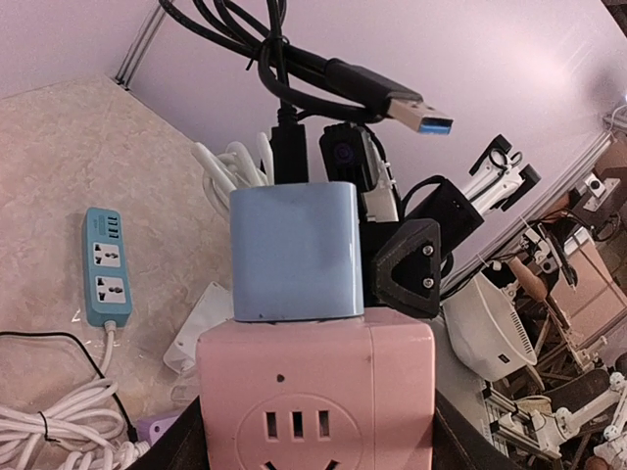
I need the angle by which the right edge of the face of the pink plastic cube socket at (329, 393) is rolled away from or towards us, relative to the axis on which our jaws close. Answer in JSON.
{"direction": "away", "degrees": 2}
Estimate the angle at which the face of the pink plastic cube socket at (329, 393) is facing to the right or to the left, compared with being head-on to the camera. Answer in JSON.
{"direction": "right", "degrees": 4}
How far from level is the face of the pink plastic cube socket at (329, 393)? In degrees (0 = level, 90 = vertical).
56°
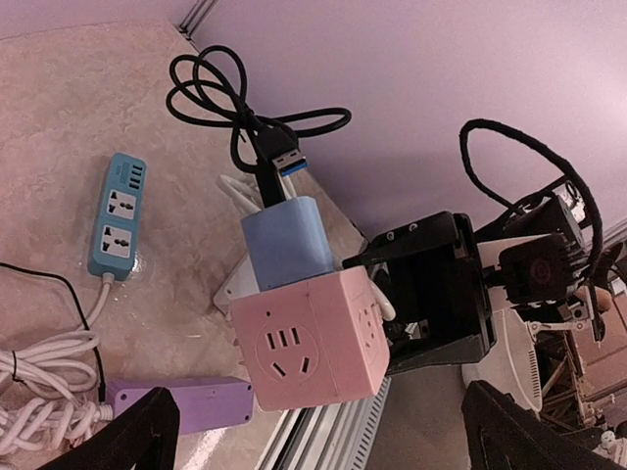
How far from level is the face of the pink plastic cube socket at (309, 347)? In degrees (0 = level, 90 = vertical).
69°
